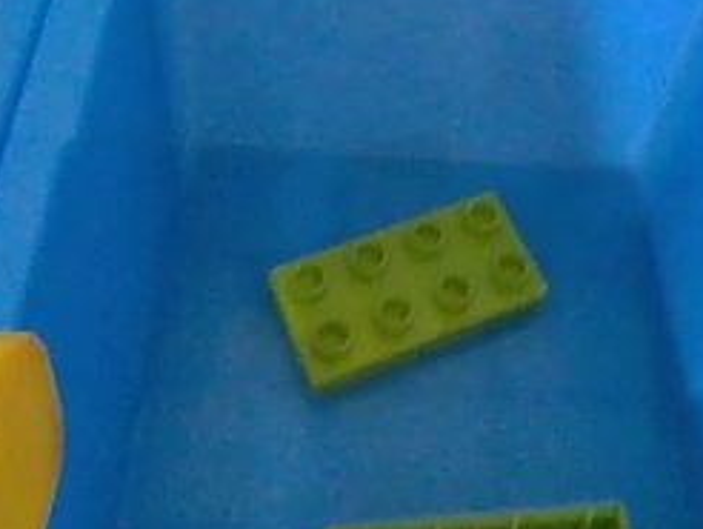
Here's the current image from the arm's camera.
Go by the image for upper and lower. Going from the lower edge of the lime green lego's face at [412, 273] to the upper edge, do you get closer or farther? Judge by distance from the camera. farther
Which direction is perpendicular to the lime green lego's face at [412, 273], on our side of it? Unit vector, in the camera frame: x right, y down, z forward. x=0.01, y=-0.42, z=-0.91
